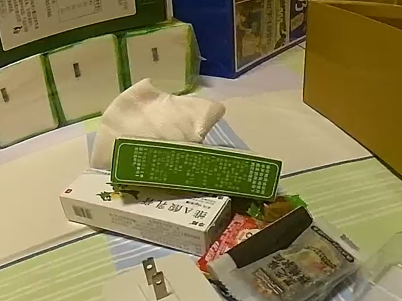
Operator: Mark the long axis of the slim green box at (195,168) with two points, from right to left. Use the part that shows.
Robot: (277,184) and (112,156)
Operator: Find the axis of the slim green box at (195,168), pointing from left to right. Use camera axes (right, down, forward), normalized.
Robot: [0.97, 0.19, 0.15]
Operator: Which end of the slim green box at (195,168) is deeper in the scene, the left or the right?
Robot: The right end
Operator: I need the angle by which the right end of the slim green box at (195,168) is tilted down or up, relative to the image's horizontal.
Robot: 9° down
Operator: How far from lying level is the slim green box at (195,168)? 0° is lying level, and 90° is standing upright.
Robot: 18°
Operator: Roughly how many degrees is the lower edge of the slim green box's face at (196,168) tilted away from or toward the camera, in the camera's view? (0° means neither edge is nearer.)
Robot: 10° away from the camera
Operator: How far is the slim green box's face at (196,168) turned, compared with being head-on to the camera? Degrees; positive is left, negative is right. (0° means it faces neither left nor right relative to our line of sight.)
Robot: -7
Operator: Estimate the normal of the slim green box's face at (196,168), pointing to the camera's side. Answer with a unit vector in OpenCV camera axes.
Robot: [0.13, 0.13, -0.98]
